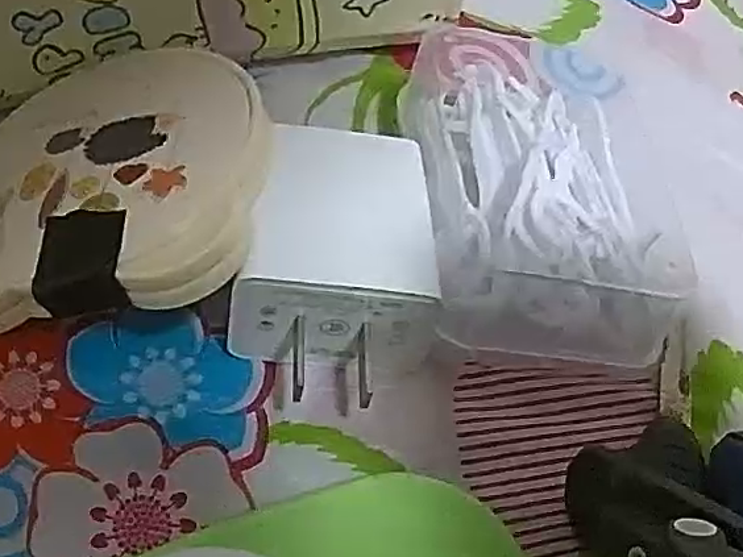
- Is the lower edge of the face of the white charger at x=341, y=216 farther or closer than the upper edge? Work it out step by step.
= Normal (right, down, forward): (0.22, -0.63, -0.74)
Result: closer
